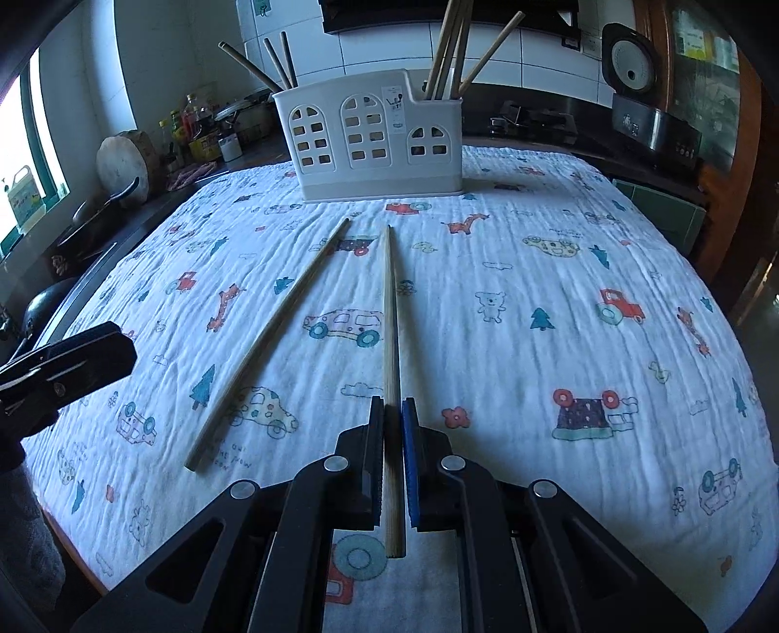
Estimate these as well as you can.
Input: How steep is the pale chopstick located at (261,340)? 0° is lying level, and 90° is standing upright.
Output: 0 degrees
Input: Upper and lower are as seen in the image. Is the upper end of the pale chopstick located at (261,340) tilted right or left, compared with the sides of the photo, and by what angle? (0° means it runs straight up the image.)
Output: 33 degrees right
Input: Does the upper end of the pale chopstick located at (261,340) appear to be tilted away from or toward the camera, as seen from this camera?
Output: away from the camera
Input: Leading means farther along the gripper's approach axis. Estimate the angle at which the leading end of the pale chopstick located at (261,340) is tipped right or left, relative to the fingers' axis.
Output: 21 degrees right
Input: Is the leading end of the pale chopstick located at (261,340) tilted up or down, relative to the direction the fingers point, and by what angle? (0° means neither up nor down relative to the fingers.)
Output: 36 degrees up
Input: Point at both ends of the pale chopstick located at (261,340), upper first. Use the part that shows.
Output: (350,220) and (188,469)
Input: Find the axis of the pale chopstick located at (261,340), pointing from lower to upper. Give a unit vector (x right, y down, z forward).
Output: (0.30, -0.71, 0.64)
